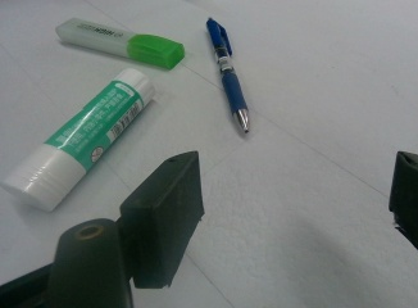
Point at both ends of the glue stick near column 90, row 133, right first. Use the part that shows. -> column 147, row 76 and column 22, row 200
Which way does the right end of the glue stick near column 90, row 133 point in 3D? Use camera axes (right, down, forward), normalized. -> (0.45, -0.74, 0.49)
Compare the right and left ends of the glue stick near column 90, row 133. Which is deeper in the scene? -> right
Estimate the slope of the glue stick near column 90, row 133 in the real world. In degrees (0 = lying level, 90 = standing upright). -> 1 degree
